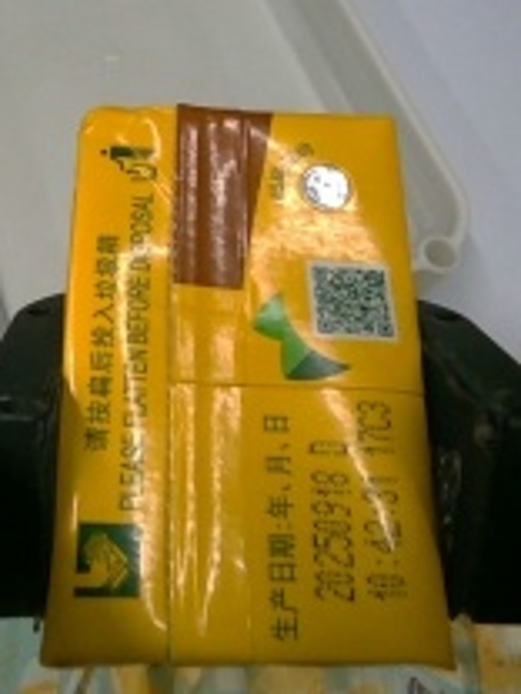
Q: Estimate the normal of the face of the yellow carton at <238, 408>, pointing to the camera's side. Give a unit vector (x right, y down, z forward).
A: [0.16, -0.26, -0.95]
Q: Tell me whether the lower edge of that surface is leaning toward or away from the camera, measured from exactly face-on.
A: toward the camera
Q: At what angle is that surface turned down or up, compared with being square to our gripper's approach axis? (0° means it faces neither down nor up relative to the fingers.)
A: 37° up
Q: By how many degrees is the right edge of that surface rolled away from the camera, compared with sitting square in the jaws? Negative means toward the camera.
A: 1
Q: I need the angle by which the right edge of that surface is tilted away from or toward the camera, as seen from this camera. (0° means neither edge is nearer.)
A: 8° away from the camera
